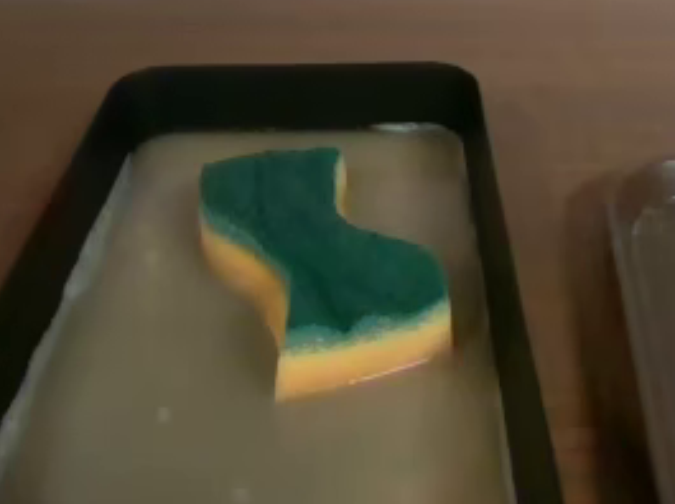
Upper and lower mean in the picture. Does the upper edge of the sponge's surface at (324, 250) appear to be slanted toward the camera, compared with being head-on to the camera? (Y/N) N
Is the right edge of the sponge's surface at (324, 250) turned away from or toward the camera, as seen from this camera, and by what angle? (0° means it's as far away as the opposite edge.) Toward the camera by 3°
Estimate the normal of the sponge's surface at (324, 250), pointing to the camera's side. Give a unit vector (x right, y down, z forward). [-0.03, -0.73, -0.68]
